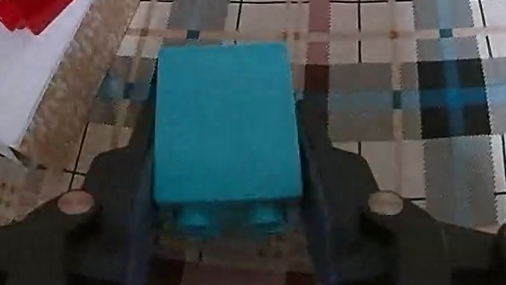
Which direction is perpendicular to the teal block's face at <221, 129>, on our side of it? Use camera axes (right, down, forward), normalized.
x=-0.03, y=-0.32, z=-0.95
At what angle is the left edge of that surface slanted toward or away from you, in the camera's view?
5° away from me
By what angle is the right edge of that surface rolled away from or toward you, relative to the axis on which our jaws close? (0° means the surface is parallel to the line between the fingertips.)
5° toward me
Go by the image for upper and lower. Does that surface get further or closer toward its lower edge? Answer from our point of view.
closer
